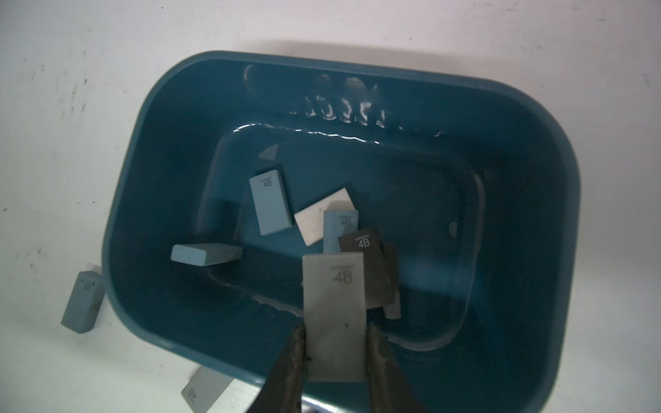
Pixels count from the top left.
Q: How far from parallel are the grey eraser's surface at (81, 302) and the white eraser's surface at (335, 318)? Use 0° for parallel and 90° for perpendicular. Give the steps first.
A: Normal (right, down, forward): (-0.11, -0.13, -0.99)
Other normal: (-0.03, -0.14, -0.99)
Result: 4 deg
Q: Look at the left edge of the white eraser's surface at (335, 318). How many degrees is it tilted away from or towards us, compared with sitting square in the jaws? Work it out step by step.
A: Normal (right, down, forward): (-0.03, -0.14, -0.99)
Line between the fingertips: (1.00, 0.01, -0.01)
Result: away from us by 1 deg
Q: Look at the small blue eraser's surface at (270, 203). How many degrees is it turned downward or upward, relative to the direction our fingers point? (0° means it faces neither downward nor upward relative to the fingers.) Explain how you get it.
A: Normal (right, down, forward): (-0.14, -0.14, -0.98)
Fingers: (0.02, -0.45, 0.89)
Result: upward by 35 deg
